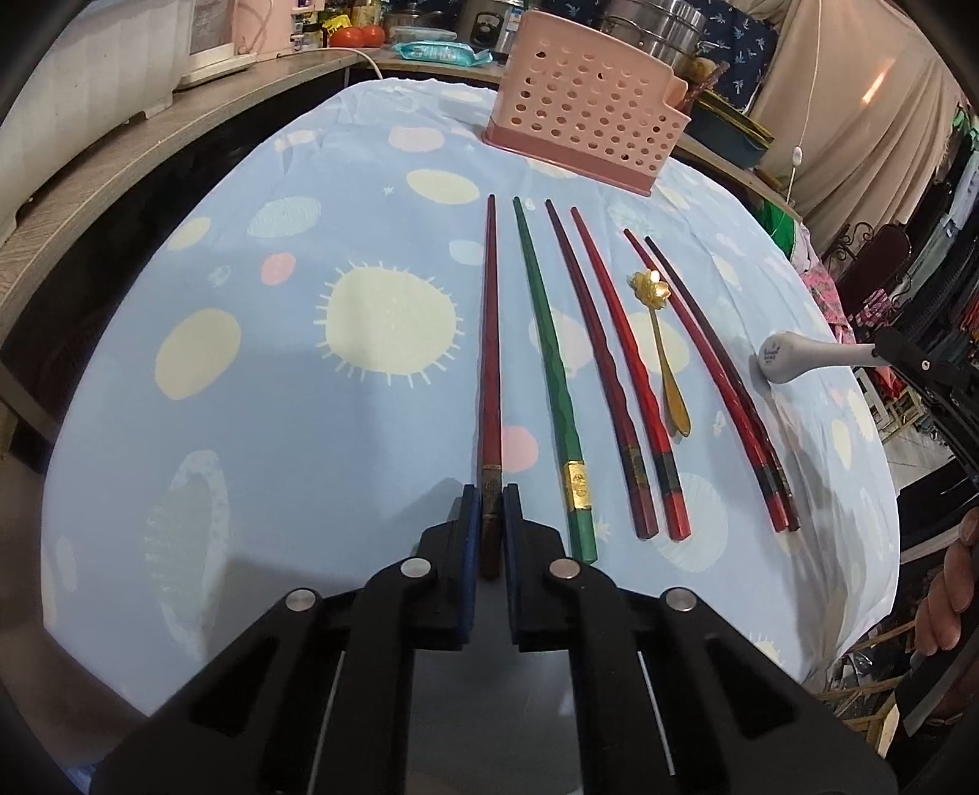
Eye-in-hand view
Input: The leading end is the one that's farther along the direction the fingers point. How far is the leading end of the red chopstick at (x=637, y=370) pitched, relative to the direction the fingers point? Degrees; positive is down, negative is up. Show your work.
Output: Ends: upper (x=572, y=207); lower (x=681, y=540)
Axis, lower to upper (right, down, forward): (-0.07, -0.86, 0.51)
Fingers: (-0.01, -0.27, 0.96)
Result: -44
